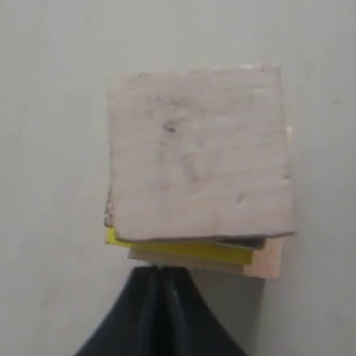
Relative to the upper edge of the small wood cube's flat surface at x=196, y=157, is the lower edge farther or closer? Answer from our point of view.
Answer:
Closer.
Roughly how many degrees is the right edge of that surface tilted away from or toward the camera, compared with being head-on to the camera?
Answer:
Toward by 2°.
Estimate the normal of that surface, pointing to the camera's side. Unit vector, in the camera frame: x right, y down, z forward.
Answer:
(-0.06, -0.15, -0.99)
